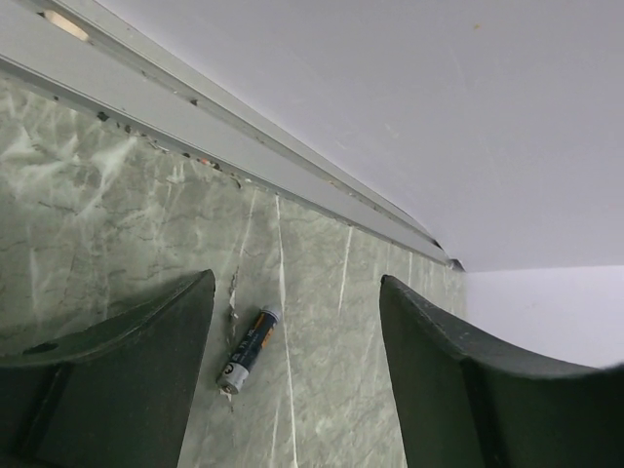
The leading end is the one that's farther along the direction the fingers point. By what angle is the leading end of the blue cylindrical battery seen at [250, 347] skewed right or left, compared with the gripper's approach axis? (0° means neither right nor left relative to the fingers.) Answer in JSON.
{"direction": "right", "degrees": 20}
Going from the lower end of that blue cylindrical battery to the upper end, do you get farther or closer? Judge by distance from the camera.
farther
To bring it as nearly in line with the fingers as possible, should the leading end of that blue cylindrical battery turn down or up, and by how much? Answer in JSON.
{"turn": "up", "degrees": 11}
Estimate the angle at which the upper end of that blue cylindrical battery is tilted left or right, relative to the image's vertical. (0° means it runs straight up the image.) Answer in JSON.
{"direction": "right", "degrees": 30}
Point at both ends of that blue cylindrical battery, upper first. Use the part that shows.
[274, 306] and [224, 391]
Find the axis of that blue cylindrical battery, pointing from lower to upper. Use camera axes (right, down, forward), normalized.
x=0.35, y=-0.58, z=0.73
